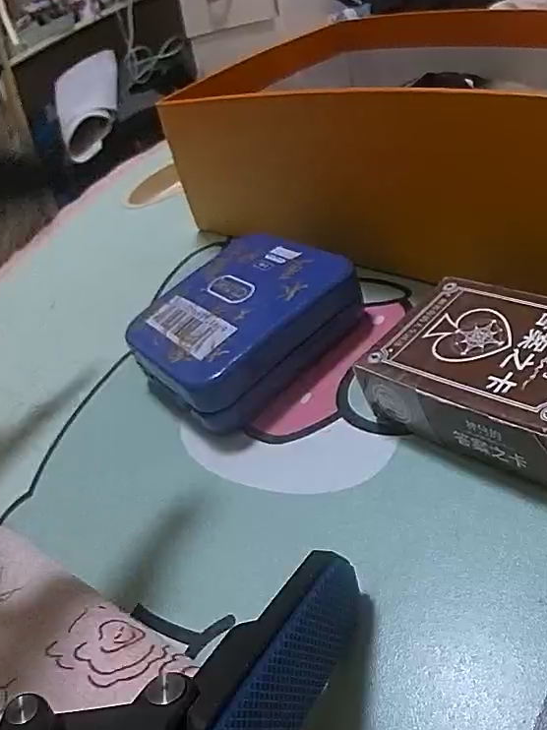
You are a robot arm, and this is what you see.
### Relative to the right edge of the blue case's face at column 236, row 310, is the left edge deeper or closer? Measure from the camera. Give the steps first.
Normal (right, down, forward): (-0.34, -0.72, -0.61)
Result: deeper

